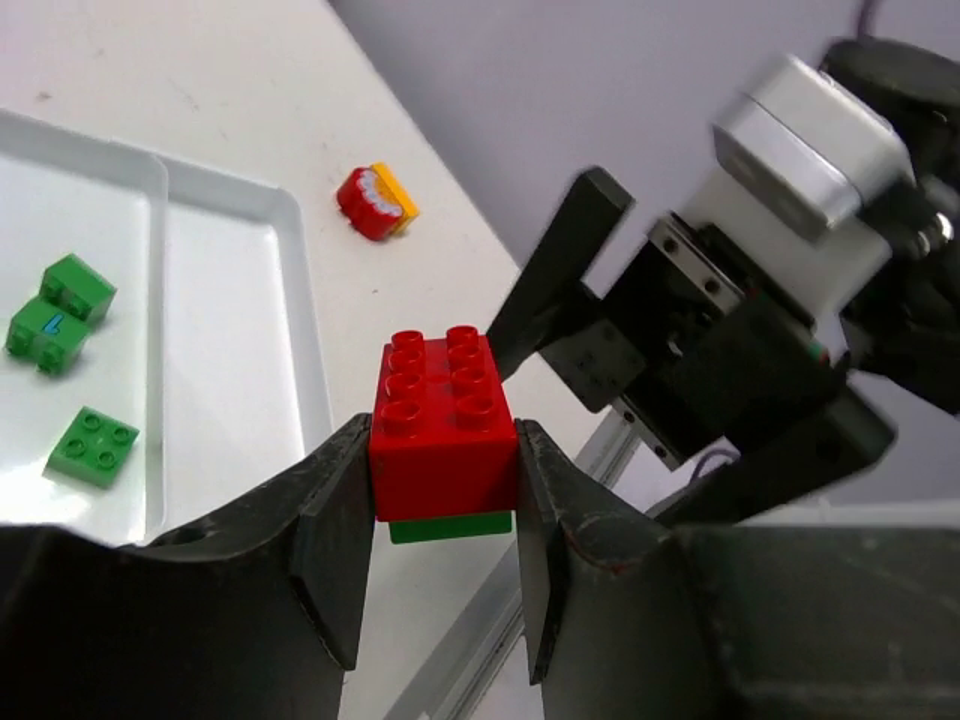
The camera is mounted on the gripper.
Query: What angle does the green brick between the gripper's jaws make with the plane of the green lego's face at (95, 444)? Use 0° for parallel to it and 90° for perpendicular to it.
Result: 42°
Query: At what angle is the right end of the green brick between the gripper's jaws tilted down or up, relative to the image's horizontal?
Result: up by 6°
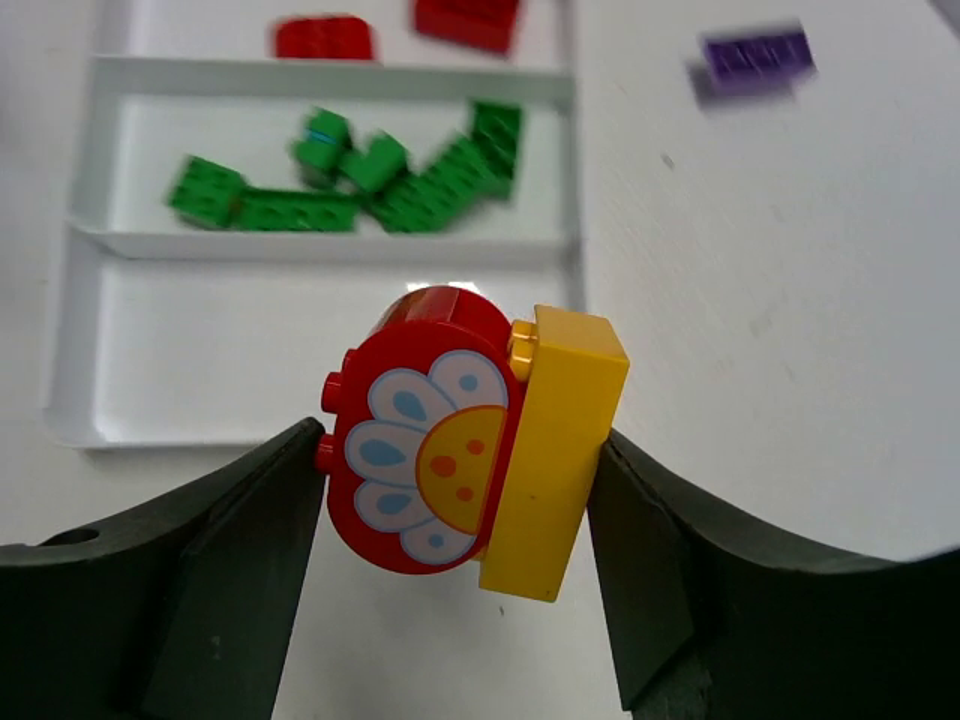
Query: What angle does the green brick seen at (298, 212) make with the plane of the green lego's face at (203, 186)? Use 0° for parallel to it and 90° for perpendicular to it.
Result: 1°
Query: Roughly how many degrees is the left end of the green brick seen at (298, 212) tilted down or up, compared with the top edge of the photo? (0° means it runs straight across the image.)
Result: up by 3°
